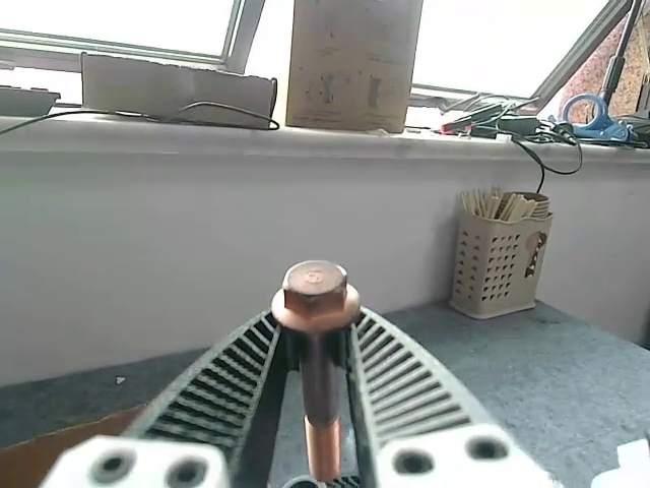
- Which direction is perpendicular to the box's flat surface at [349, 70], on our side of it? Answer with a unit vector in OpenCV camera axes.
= (0.47, 0.31, -0.83)
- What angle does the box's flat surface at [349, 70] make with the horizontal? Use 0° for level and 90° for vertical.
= 89 degrees
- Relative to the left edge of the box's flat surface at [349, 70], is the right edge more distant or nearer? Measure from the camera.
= more distant
